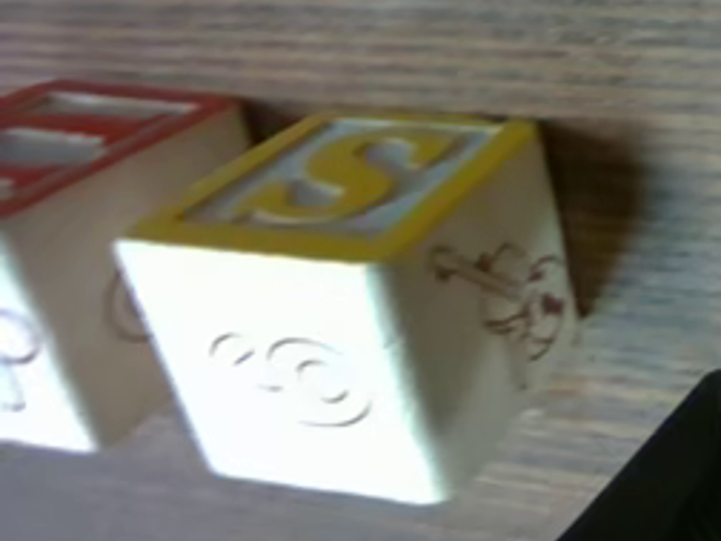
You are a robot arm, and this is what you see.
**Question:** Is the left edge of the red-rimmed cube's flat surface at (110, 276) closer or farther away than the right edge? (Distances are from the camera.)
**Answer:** closer

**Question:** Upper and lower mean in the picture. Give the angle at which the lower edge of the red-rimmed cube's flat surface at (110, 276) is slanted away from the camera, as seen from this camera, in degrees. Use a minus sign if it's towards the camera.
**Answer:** 13

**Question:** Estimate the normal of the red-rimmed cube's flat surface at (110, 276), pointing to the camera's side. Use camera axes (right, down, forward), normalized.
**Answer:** [0.74, 0.17, -0.64]

